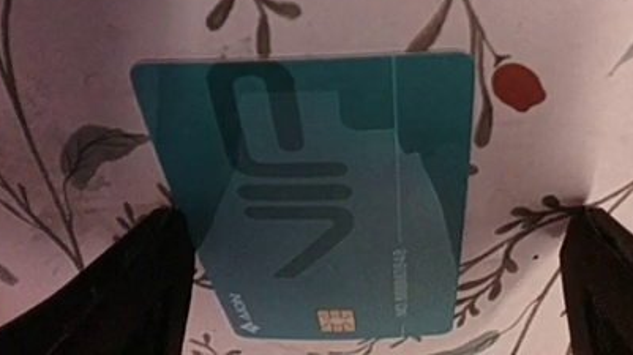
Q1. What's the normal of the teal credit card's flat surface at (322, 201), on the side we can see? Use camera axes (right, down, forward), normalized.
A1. (-0.06, 0.72, -0.69)

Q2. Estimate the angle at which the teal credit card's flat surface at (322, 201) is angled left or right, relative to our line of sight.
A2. 5° left

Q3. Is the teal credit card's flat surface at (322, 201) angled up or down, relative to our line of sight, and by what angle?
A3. 48° down

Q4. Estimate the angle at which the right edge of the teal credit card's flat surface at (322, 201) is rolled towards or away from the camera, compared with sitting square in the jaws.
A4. 2° away from the camera

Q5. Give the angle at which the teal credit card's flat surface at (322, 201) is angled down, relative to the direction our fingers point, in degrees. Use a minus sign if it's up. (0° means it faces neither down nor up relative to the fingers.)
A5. -2

